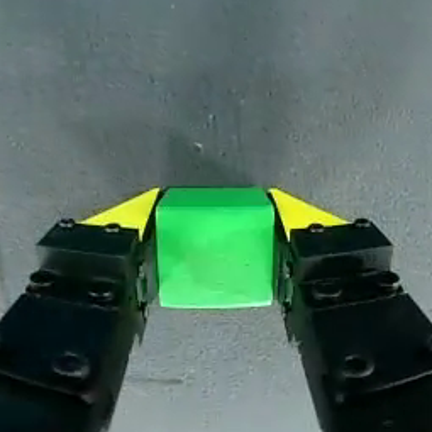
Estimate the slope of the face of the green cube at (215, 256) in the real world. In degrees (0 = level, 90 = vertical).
2 degrees.
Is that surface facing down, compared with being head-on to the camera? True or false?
True.
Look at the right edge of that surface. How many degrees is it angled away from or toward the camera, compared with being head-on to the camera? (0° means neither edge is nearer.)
Away from the camera by 3 degrees.
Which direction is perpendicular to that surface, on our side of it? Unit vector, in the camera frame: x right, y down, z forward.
(0.05, 0.29, -0.96)
